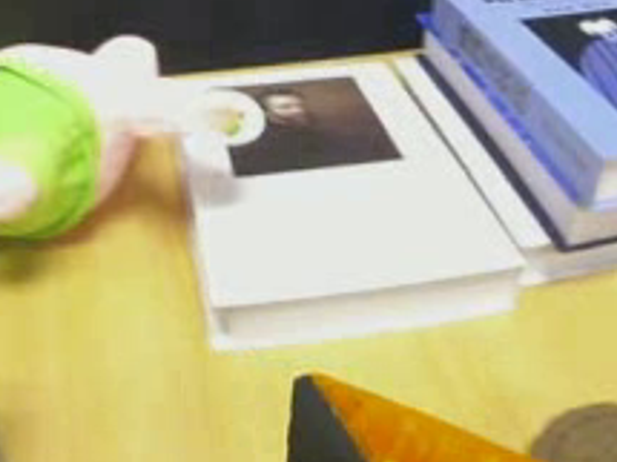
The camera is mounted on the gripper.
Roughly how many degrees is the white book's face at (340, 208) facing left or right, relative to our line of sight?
right by 4 degrees
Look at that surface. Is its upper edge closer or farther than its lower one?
farther
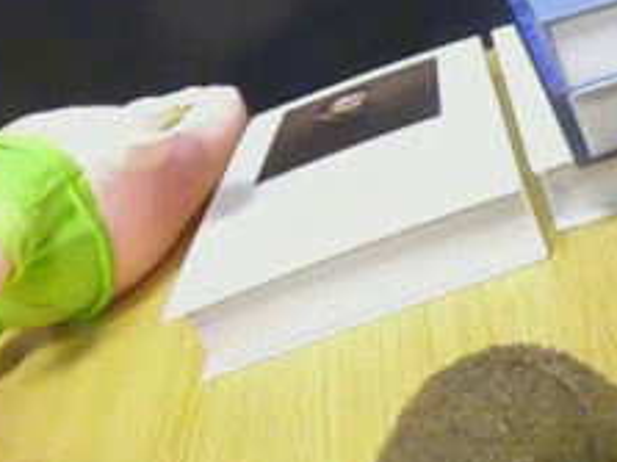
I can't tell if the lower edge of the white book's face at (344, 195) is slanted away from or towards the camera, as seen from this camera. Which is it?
towards
